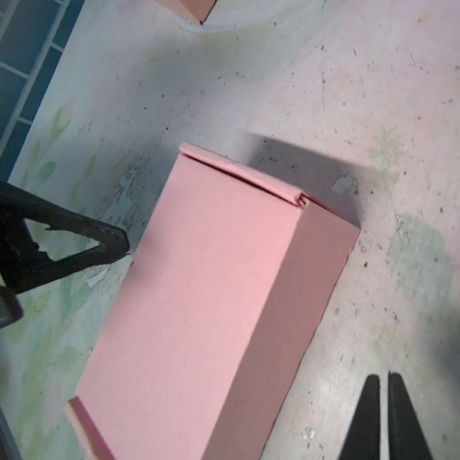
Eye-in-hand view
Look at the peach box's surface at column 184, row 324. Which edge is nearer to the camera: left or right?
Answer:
the right edge
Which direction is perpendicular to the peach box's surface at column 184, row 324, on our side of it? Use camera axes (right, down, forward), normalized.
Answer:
[-0.77, -0.23, -0.60]
